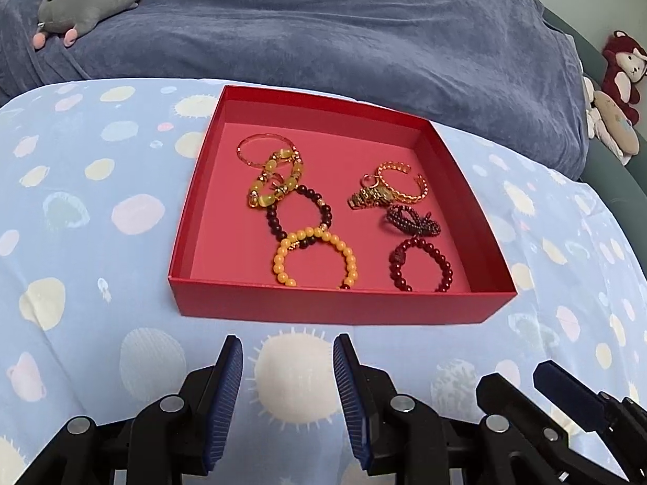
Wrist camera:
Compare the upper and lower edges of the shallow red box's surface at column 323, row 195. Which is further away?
The upper edge

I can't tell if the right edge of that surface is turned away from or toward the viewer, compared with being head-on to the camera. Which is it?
Away

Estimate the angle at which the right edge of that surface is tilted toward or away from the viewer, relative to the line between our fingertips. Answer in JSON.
{"direction": "away", "degrees": 7}

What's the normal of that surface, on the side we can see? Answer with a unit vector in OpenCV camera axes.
[0.23, -0.61, -0.76]

